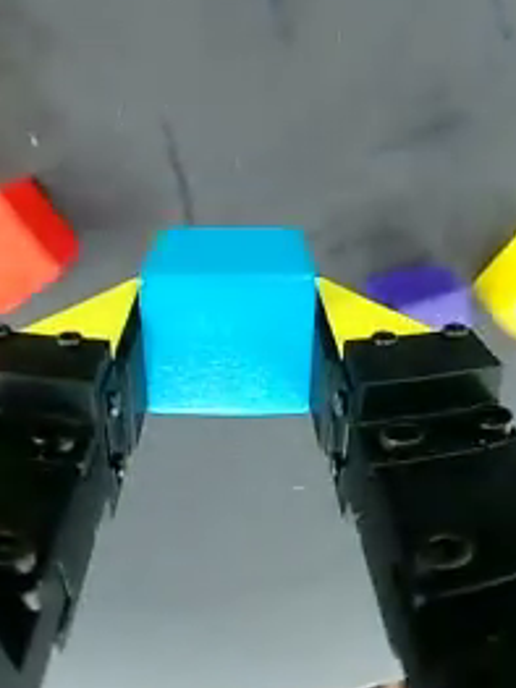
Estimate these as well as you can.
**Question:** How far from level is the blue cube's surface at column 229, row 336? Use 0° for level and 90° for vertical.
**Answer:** 3°

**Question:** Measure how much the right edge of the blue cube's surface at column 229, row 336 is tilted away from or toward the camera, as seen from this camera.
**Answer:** 1° away

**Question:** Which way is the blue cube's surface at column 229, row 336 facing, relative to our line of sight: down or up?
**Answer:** down

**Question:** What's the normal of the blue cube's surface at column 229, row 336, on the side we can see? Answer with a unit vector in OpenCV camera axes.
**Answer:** [0.07, 0.44, -0.89]

